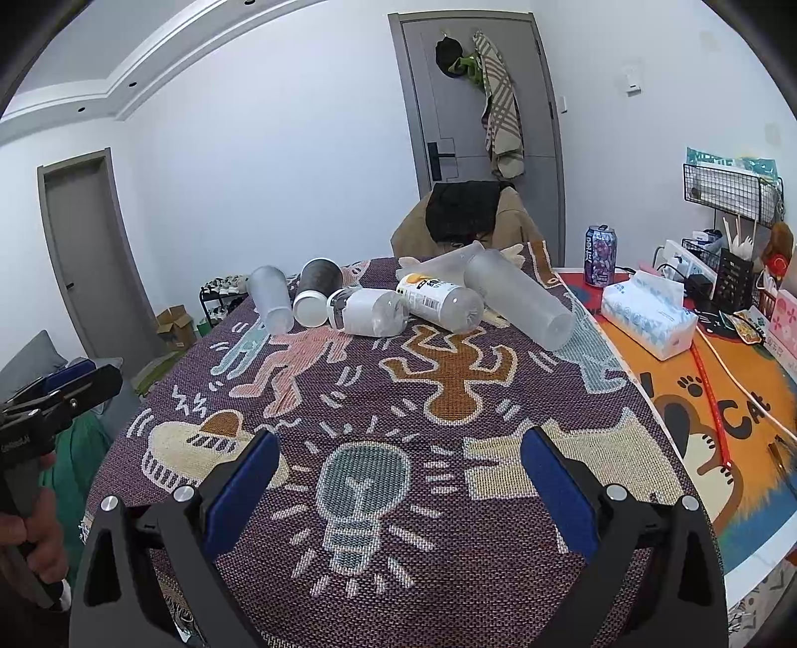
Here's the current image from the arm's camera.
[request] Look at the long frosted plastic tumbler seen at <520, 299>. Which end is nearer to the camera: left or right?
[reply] The right end.
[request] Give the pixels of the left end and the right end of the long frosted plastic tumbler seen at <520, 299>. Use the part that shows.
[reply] <471, 258> and <566, 342>
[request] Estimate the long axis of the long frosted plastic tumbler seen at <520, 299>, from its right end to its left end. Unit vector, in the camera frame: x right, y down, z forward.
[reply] (-0.32, -0.56, 0.76)
